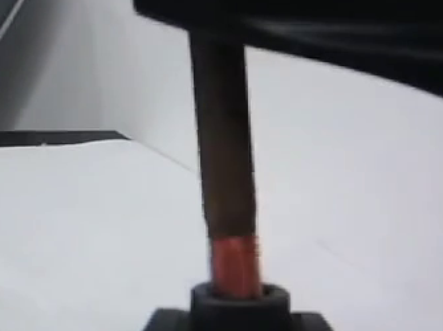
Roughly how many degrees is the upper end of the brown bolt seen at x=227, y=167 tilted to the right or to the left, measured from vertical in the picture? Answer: Left by 4 deg
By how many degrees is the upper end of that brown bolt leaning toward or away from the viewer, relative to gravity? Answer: Away by 3 deg
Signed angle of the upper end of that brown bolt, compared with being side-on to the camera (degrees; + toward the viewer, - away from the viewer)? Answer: 13
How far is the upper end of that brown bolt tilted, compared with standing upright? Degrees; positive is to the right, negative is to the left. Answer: -24
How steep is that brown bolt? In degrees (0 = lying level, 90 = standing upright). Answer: 66 deg
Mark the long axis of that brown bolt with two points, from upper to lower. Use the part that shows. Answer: x=217, y=34 and x=237, y=300
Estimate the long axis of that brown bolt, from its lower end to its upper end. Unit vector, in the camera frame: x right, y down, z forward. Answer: [-0.08, -0.97, -0.21]
